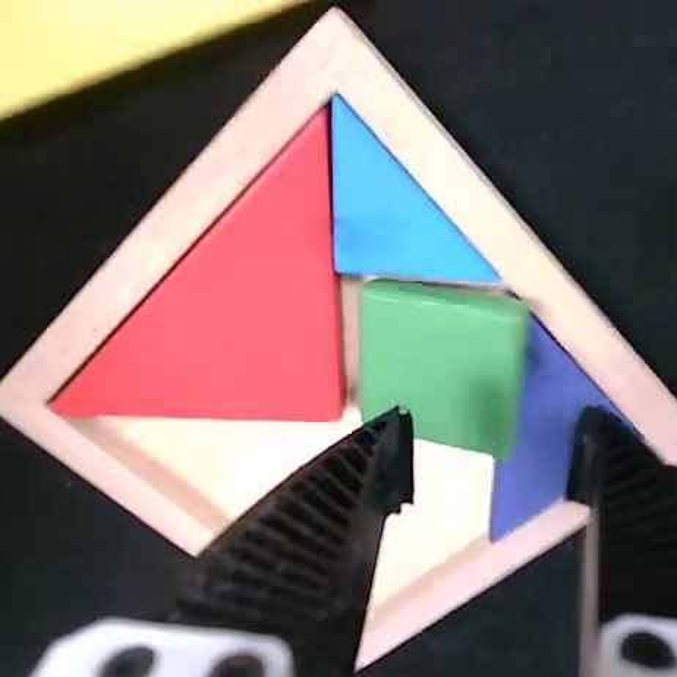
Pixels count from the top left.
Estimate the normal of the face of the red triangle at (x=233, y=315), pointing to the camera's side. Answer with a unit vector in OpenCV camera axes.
x=-0.18, y=0.43, z=-0.89
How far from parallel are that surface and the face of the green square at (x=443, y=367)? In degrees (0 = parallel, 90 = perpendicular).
6 deg
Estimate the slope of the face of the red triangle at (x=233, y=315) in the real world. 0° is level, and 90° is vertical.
1 deg
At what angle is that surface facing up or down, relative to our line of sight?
Down by 25 deg
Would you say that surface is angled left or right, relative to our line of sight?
Left
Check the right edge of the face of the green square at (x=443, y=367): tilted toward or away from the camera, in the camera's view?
Toward the camera
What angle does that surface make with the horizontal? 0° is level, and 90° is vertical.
7 deg
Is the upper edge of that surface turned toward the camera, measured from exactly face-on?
Yep
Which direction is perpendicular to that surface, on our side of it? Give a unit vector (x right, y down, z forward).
x=-0.28, y=0.41, z=-0.87
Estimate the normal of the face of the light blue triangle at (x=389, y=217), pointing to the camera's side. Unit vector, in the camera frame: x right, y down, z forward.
x=-0.15, y=0.39, z=-0.91
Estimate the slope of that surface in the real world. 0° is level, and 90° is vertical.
3 deg
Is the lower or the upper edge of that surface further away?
The lower edge
